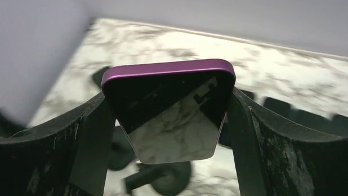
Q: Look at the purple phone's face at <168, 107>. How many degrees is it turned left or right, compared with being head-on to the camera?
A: 4 degrees right
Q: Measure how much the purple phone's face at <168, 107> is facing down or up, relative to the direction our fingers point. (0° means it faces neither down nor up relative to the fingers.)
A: 5 degrees up
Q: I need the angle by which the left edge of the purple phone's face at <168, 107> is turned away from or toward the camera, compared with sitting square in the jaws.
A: 4 degrees toward
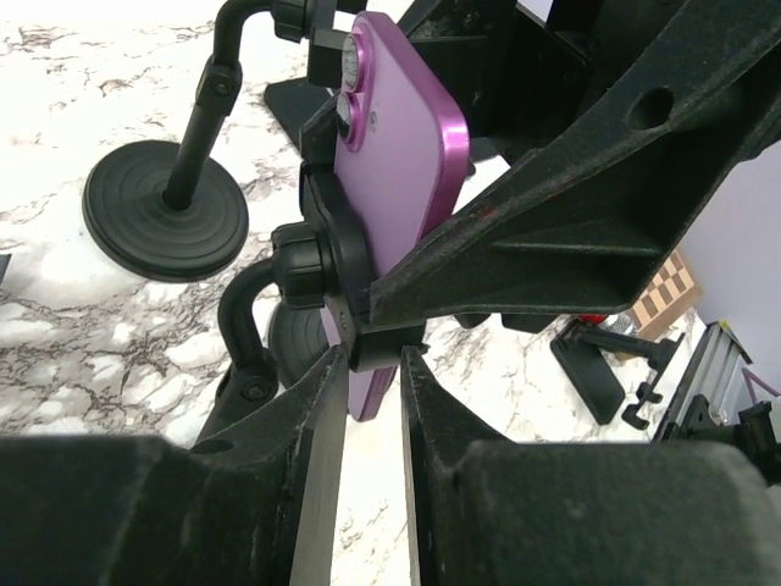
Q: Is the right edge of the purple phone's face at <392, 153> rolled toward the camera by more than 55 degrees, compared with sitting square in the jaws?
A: Yes
